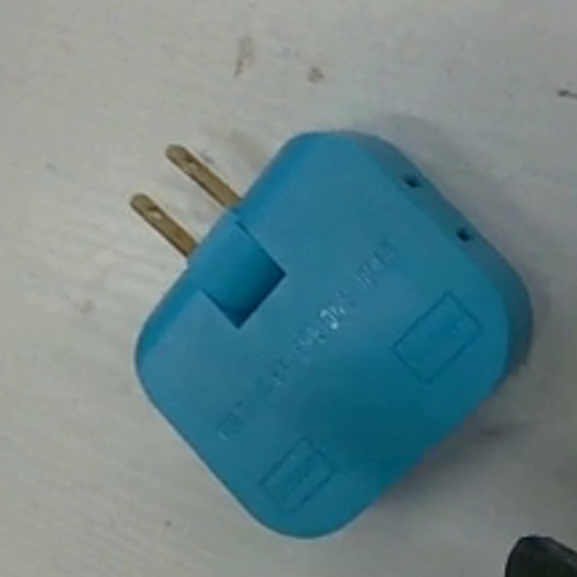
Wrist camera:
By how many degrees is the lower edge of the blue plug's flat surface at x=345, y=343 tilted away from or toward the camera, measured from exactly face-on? 9 degrees away
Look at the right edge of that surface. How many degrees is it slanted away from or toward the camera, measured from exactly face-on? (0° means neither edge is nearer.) 24 degrees toward
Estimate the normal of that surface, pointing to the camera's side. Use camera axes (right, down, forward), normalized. (-0.46, 0.10, -0.88)
